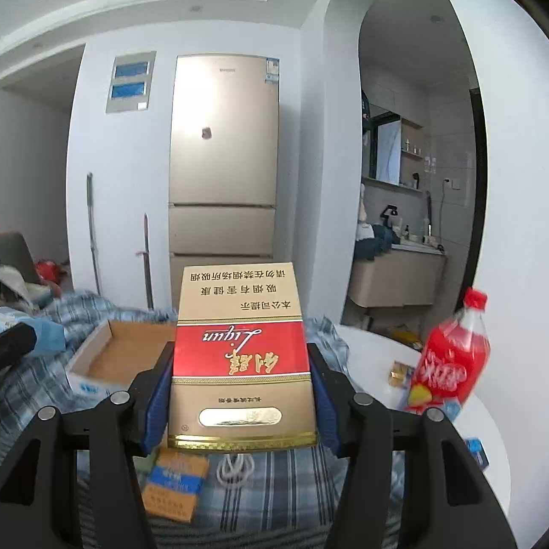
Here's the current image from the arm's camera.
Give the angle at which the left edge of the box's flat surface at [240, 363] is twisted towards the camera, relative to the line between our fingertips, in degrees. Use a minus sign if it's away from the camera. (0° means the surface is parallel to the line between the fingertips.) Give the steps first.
Normal (right, down, forward): x=0.06, y=-0.61, z=-0.79
Line between the fingertips: x=0.99, y=0.00, z=0.14
Result: -3
